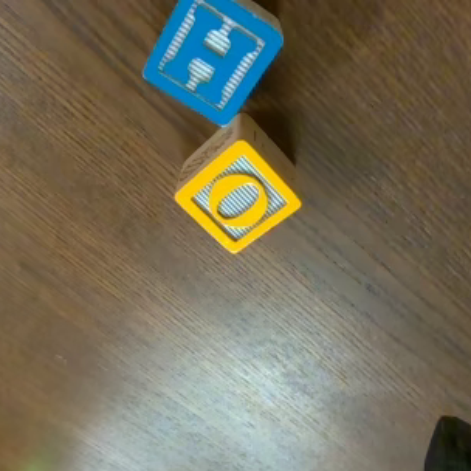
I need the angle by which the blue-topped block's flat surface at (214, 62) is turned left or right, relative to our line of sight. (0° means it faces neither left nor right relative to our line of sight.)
left by 3°

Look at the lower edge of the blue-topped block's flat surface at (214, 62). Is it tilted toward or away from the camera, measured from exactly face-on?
away from the camera

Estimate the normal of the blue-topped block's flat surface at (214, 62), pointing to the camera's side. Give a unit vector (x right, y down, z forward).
[-0.03, 0.49, -0.87]

